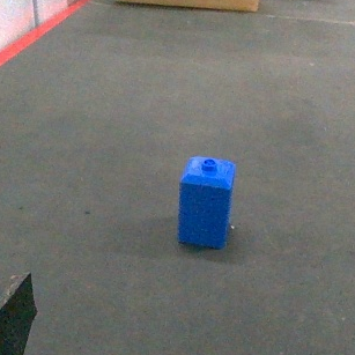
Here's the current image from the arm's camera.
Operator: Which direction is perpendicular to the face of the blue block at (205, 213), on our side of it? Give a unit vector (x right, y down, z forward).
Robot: x=-0.22, y=0.48, z=-0.85
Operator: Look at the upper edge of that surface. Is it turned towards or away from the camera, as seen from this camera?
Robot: towards
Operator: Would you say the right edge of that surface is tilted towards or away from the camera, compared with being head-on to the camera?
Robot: towards
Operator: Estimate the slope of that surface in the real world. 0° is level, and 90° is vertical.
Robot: 90°
